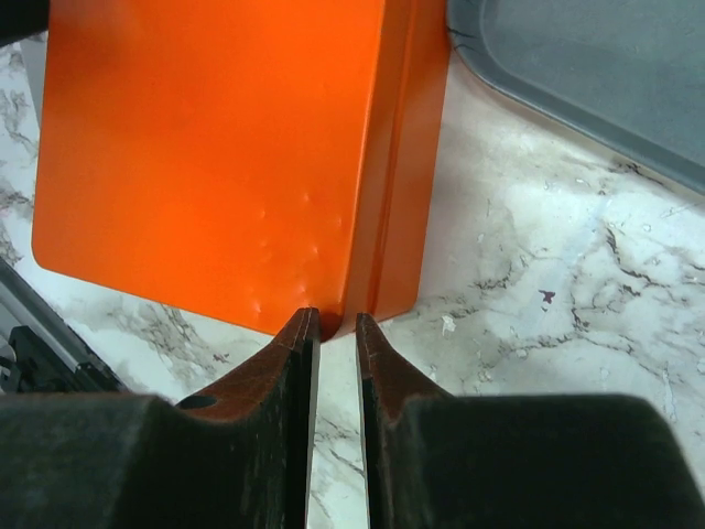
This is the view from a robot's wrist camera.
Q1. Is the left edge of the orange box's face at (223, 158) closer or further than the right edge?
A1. Further

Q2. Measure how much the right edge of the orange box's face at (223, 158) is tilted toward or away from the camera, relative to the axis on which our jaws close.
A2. Toward by 26 degrees

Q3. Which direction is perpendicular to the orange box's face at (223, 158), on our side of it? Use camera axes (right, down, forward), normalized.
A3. x=-0.45, y=0.02, z=-0.89

